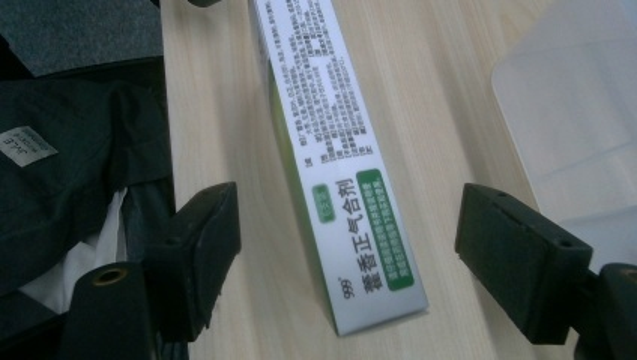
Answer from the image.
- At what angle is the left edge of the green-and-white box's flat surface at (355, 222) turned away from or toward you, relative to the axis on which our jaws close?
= Toward by 4 degrees.
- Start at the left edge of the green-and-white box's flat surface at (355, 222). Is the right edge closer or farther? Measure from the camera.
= Farther.
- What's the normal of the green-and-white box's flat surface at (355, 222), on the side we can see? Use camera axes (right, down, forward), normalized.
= (0.08, -0.21, -0.97)
